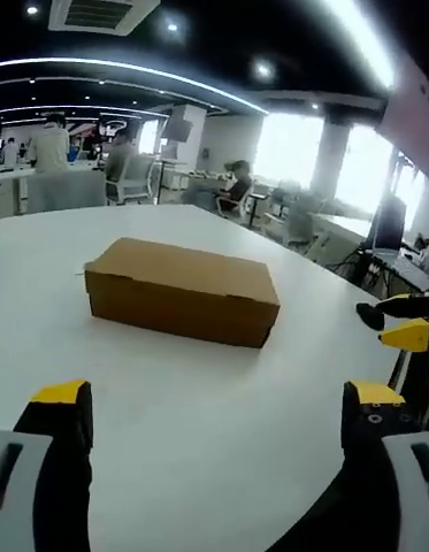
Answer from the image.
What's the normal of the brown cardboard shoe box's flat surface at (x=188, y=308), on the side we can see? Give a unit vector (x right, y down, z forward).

[-0.06, 0.50, -0.87]

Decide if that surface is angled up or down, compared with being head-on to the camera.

down

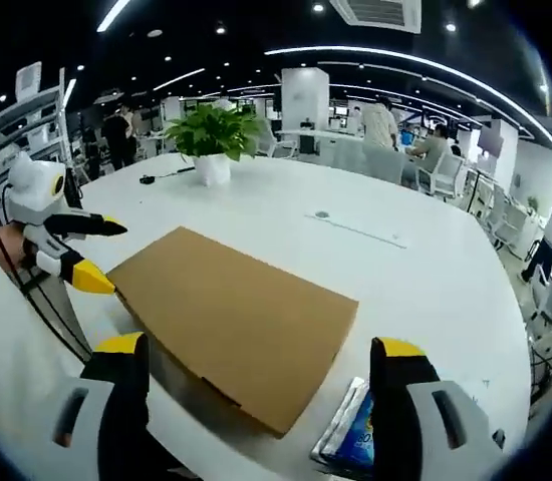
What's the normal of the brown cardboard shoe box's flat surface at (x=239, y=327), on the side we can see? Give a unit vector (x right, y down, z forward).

[0.03, -0.83, -0.55]

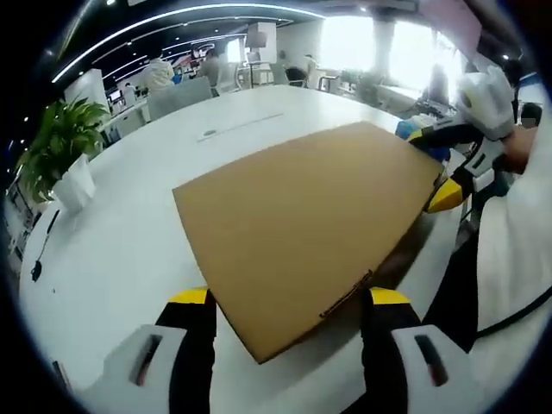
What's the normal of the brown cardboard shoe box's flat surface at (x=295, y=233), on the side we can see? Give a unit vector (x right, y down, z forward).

[-0.03, -0.67, -0.74]

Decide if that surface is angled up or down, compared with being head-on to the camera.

up

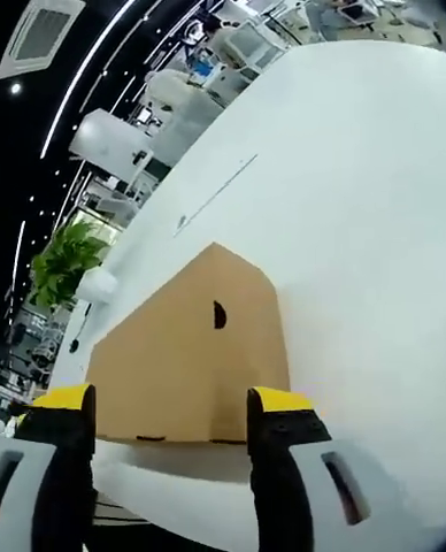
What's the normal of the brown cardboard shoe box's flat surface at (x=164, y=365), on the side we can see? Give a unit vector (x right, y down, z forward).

[-0.72, -0.43, -0.54]

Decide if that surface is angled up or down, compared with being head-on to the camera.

up

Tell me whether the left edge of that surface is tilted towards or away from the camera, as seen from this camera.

away from the camera

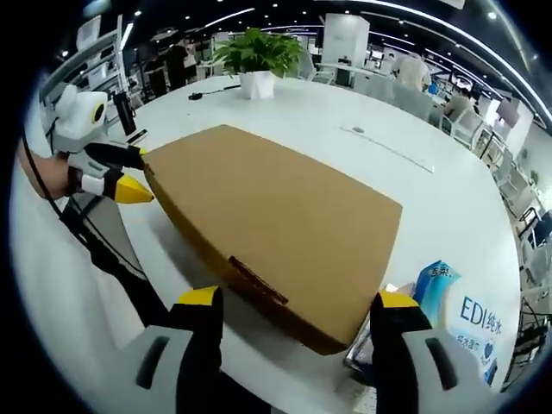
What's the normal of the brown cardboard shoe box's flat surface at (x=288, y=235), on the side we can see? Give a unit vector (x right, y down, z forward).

[0.04, -0.73, -0.68]

